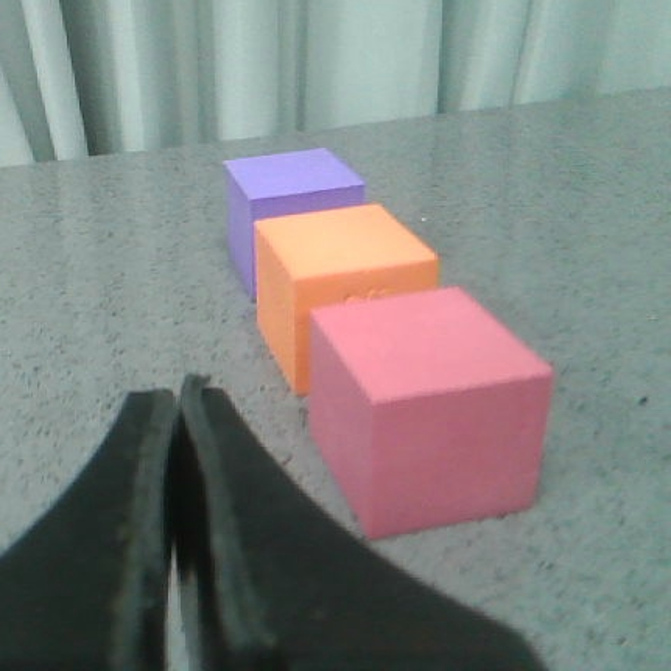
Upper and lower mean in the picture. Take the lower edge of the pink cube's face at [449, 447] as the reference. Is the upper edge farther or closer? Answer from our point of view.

Closer.

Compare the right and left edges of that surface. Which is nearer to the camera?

Left.

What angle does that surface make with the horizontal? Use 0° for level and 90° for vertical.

90°.

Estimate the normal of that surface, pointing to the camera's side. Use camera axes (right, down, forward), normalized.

[0.33, 0.51, -0.79]

